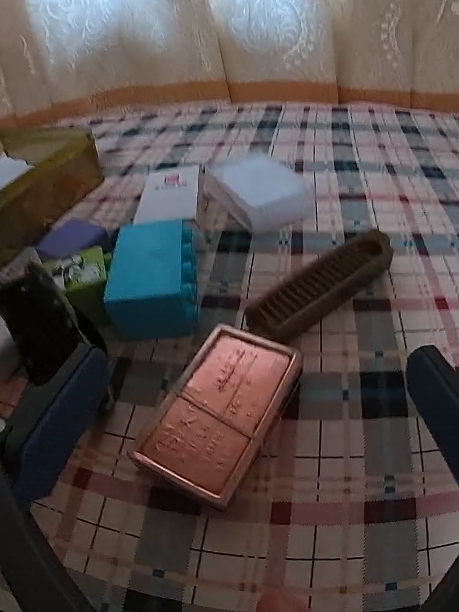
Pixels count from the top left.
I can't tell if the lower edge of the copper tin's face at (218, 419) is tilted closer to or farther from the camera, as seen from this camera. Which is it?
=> Closer
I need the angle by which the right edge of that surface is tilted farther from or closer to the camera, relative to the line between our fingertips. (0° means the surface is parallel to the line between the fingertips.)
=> Closer by 3°
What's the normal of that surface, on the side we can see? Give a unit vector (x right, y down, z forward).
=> x=-0.09, y=-0.65, z=-0.76
